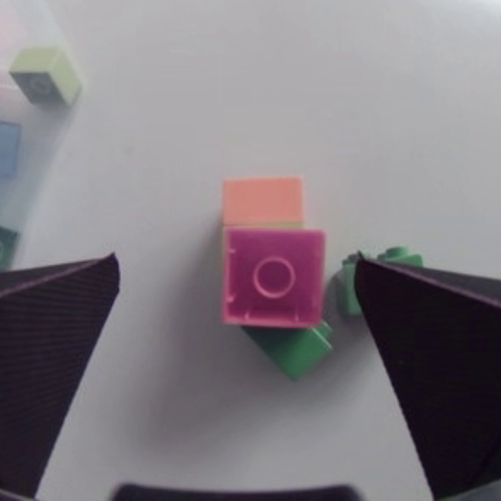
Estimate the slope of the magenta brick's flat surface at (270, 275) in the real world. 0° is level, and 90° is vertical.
14 degrees.

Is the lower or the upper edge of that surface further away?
Lower.

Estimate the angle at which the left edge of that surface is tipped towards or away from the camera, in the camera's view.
1 degree away.

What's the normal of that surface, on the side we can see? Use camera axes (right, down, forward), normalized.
[-0.07, 0.10, -0.99]

